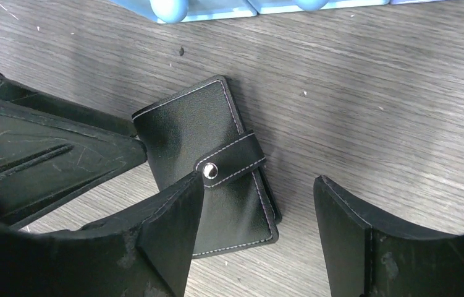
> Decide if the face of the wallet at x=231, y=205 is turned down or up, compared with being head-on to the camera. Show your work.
Normal (right, down, forward): x=-0.36, y=0.07, z=-0.93
Result: Down
